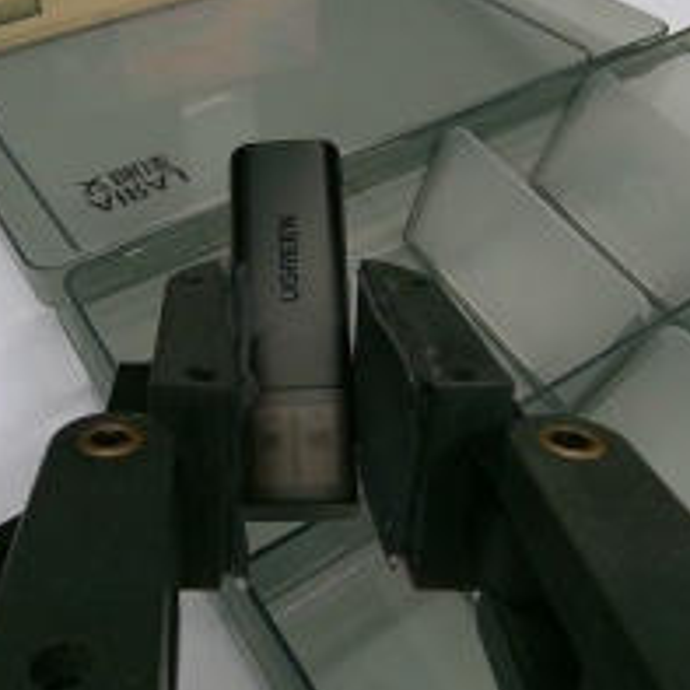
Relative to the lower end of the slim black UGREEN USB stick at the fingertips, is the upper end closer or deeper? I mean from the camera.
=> Deeper
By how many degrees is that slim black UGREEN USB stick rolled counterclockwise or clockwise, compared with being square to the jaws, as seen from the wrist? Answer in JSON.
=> {"direction": "none", "degrees": 0}
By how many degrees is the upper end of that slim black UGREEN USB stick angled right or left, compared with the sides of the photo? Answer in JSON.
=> {"direction": "left", "degrees": 1}
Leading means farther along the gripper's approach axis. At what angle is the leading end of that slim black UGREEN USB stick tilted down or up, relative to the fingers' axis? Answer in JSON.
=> {"direction": "up", "degrees": 54}
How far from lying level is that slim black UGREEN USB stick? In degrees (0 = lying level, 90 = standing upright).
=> 16°
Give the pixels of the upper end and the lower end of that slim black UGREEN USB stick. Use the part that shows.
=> (291, 143) and (300, 519)
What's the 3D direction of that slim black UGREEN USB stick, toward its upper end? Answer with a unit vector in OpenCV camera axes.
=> (-0.04, -0.96, 0.29)
